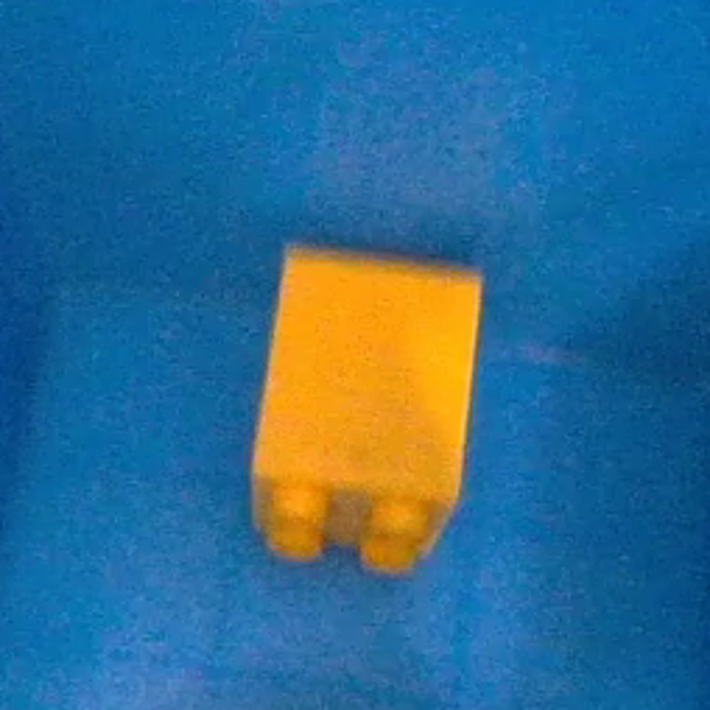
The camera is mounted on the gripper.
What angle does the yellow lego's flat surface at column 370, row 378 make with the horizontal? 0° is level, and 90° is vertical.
1°
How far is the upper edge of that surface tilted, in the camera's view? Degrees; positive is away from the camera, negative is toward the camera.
25
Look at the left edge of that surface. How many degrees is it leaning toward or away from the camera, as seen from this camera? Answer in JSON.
{"direction": "toward", "degrees": 4}
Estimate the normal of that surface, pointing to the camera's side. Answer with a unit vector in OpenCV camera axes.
x=0.05, y=-0.44, z=-0.90
